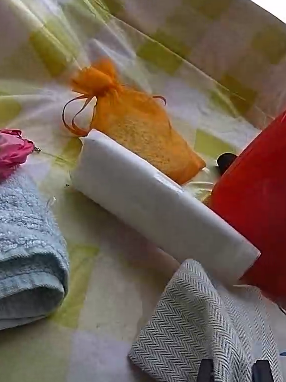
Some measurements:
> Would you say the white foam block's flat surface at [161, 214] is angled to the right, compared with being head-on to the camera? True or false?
False.
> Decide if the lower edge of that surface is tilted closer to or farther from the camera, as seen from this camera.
Farther.
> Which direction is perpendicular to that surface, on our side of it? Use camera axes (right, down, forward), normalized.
x=-0.42, y=0.09, z=-0.90
